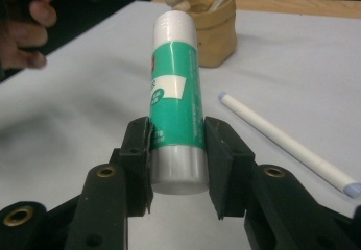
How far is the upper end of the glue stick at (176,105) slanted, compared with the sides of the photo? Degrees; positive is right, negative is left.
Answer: -3
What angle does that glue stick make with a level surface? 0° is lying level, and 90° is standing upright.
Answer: 15°
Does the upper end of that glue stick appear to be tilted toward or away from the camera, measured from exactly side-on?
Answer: away from the camera
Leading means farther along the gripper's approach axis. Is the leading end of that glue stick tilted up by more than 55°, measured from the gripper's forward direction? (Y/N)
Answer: N
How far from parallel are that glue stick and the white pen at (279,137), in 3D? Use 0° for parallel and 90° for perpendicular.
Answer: 36°
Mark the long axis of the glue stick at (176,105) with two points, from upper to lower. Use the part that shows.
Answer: (172,10) and (180,194)
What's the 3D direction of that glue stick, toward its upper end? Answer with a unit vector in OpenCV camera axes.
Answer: [-0.04, -0.89, 0.46]
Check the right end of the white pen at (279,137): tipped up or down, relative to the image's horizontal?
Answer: down
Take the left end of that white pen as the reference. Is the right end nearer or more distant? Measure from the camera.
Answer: nearer
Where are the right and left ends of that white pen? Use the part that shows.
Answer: (359,193) and (219,94)
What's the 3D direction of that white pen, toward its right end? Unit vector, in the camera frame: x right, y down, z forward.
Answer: [0.52, 0.55, -0.65]
